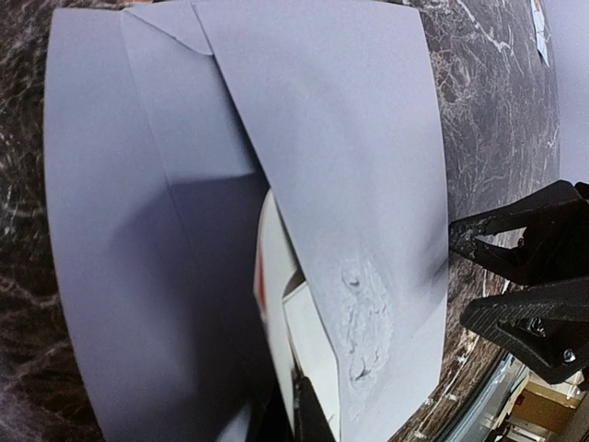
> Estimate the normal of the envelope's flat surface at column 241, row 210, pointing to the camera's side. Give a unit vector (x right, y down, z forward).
(0.59, 0.16, -0.79)
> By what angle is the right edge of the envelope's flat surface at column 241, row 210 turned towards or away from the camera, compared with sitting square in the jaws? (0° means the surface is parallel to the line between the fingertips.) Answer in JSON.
{"direction": "away", "degrees": 36}
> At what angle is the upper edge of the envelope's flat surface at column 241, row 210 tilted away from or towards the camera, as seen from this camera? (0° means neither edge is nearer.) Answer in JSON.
{"direction": "towards", "degrees": 8}
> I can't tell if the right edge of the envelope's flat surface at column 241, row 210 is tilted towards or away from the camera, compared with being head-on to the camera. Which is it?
away
